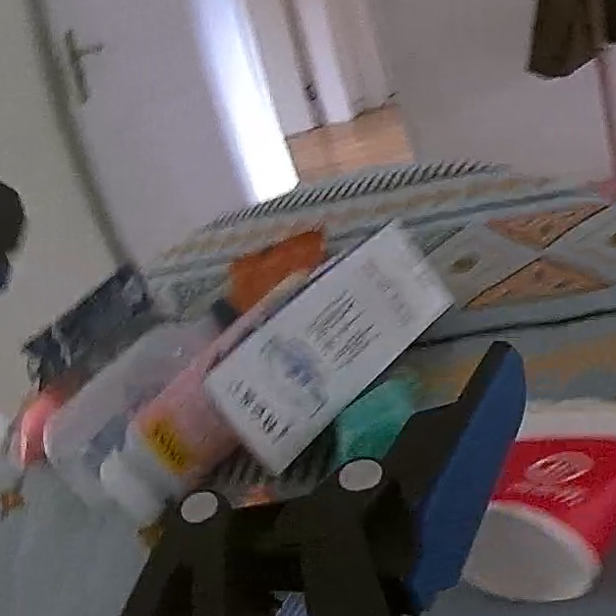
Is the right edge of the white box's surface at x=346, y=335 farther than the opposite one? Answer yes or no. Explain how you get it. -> Normal (right, down, forward): (0.30, -0.06, -0.95)
Result: yes
